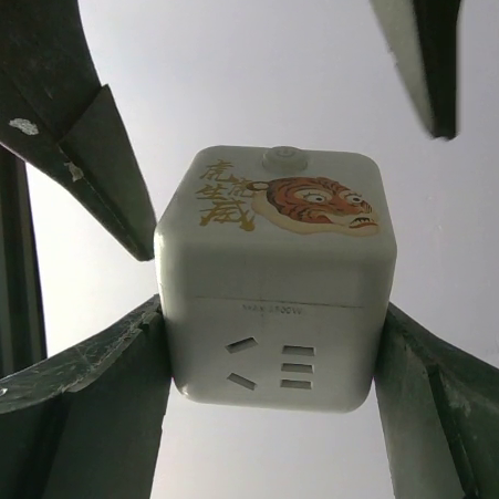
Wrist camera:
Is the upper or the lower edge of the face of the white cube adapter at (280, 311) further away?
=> the lower edge
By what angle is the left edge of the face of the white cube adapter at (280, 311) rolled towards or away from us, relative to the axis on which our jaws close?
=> 5° away from us
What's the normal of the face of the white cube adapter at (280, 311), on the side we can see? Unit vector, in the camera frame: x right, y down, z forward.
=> x=-0.14, y=0.53, z=-0.84
